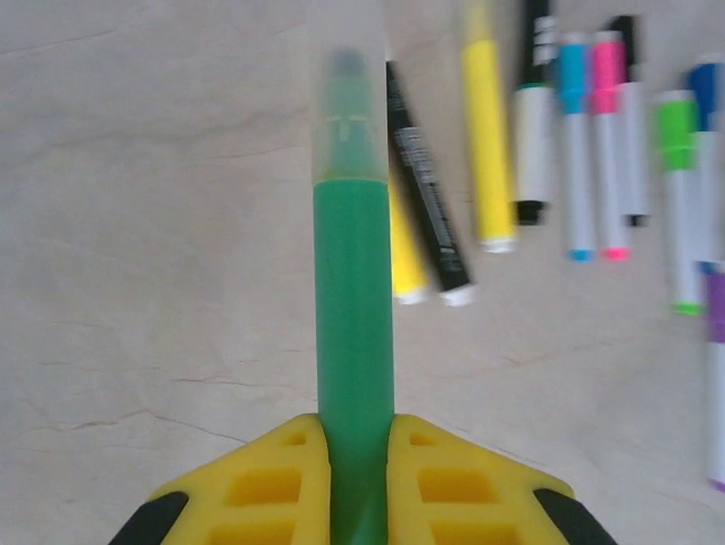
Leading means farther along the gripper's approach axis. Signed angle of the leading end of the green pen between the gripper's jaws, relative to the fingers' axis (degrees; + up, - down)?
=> 60
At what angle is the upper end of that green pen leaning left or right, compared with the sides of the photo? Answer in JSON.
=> {"direction": "left", "degrees": 1}
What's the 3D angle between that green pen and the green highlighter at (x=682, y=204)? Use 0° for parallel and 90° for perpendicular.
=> 3 degrees
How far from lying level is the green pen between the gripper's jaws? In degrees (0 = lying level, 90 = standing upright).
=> 0 degrees
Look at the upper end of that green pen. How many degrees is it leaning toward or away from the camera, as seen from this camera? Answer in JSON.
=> {"direction": "away", "degrees": 6}
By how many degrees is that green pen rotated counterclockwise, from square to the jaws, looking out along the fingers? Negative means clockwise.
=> 1
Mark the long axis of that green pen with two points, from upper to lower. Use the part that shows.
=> (x=348, y=0) and (x=360, y=544)
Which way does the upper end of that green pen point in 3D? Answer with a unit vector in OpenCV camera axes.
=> x=-0.02, y=-1.00, z=0.08
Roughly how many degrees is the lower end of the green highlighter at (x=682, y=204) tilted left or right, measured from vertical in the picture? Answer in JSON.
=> {"direction": "right", "degrees": 3}
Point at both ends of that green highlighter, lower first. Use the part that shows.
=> (x=688, y=315) and (x=676, y=89)
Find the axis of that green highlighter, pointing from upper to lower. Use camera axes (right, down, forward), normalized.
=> x=0.04, y=1.00, z=-0.02
